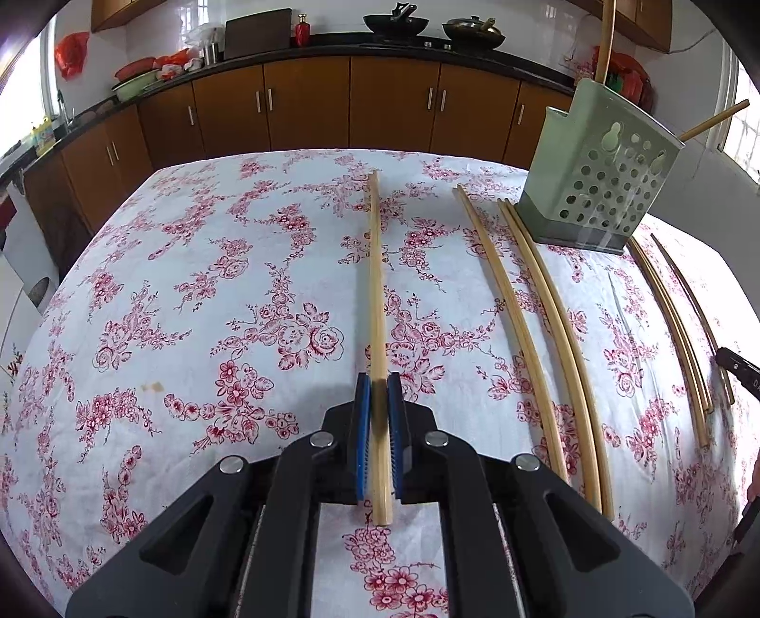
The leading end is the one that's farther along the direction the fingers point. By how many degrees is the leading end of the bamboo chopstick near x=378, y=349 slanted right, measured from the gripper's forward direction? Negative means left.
-1
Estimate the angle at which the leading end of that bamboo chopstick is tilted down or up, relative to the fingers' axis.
up by 37 deg
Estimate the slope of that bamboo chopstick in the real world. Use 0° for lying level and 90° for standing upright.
0 deg
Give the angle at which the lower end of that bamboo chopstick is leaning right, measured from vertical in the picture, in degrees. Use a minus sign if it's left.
1
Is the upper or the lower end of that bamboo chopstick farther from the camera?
the upper end
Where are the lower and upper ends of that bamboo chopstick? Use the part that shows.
x=382, y=525 and x=374, y=171
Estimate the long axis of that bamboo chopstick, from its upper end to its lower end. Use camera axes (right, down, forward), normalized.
x=0.02, y=0.79, z=-0.61
